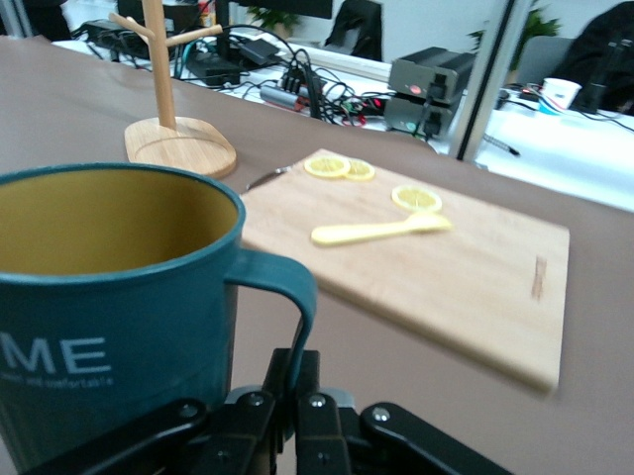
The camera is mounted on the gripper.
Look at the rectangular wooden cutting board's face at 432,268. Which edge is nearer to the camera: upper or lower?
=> lower
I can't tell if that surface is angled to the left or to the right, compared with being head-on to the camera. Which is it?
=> right
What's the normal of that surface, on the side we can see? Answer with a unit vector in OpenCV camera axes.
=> (0.09, -0.81, -0.58)
